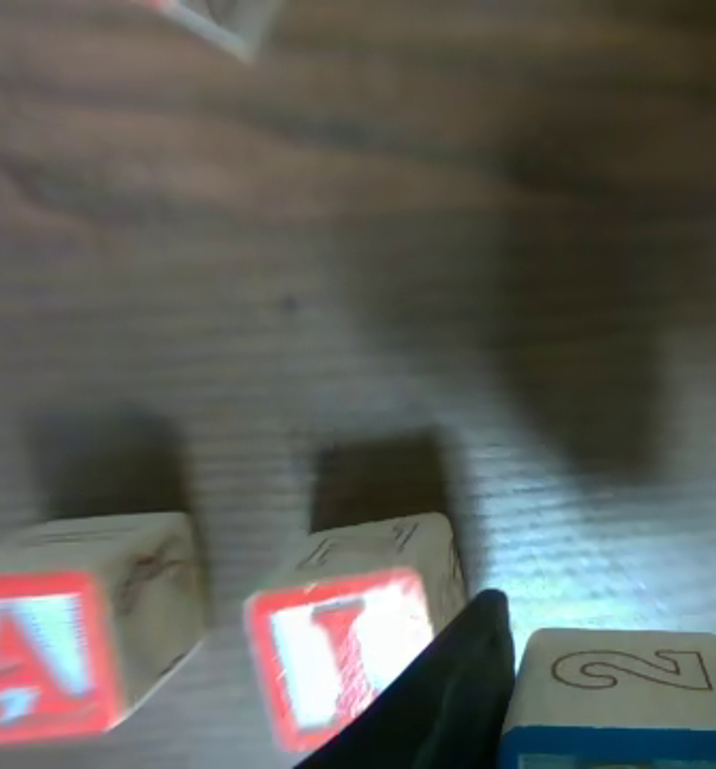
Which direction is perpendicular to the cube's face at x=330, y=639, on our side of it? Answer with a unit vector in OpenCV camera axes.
x=-0.27, y=0.13, z=-0.95
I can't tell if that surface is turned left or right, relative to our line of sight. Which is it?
Left
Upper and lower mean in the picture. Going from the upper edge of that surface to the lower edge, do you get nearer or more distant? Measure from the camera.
More distant
